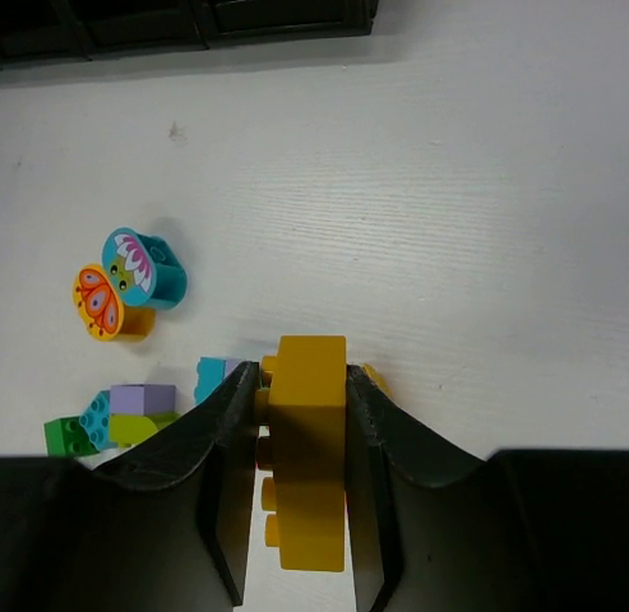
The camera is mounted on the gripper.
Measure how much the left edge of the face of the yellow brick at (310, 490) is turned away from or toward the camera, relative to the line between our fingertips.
5° away
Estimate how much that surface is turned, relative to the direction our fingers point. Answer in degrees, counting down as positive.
-25
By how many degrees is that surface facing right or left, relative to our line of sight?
6° left
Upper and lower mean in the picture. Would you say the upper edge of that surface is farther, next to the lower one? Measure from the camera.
no
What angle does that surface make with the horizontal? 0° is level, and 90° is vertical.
36°
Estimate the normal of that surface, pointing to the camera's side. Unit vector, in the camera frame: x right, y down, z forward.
x=-0.07, y=0.41, z=-0.91
